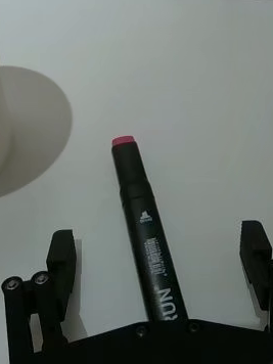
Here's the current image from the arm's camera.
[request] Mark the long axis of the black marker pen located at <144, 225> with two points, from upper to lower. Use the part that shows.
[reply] <122, 136> and <168, 323>
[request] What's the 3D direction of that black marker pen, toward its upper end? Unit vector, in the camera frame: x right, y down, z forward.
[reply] x=-0.21, y=-0.82, z=0.53
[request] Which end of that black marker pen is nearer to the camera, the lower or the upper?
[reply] the lower end
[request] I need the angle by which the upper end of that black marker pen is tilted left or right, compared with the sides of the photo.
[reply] 14° left
